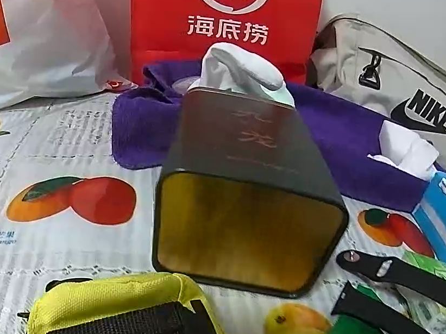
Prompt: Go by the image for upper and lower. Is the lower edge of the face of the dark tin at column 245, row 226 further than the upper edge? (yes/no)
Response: yes

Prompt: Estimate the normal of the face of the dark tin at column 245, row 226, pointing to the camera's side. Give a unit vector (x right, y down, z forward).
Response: x=-0.02, y=0.49, z=-0.87

